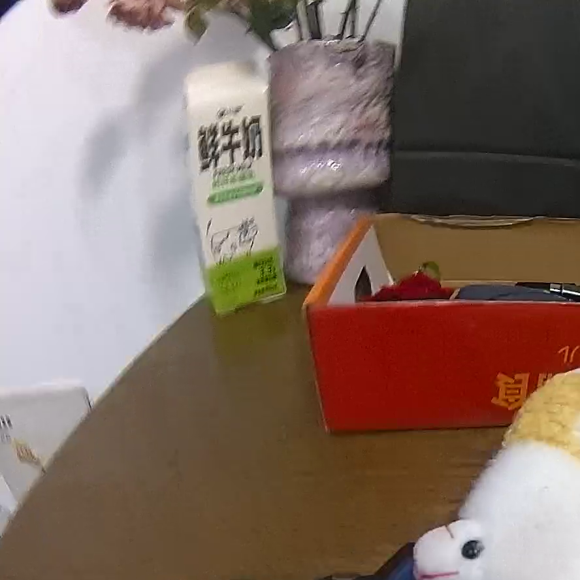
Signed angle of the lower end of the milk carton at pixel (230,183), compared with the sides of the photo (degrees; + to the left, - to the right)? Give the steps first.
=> Ends: lower (247,306); upper (227,61)
Result: -5
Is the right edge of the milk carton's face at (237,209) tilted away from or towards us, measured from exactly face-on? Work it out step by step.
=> Normal (right, down, forward): [0.30, 0.23, -0.93]
Result: away from us
